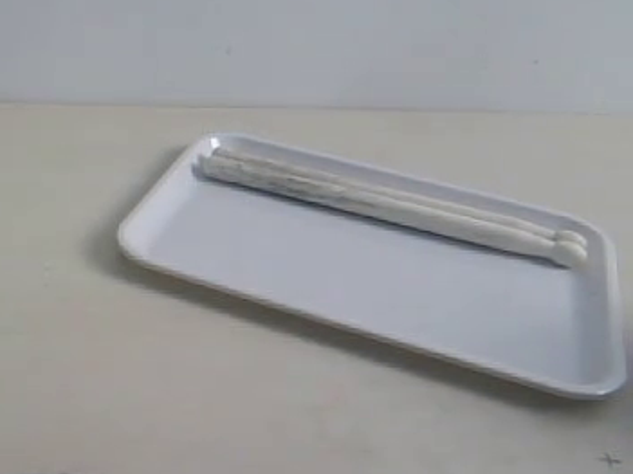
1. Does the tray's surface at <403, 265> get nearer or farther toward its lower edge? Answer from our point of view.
Nearer.
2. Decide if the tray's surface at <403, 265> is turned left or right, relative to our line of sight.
Right.
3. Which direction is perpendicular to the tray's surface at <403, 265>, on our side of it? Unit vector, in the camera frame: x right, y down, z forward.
[0.22, -0.85, -0.48]
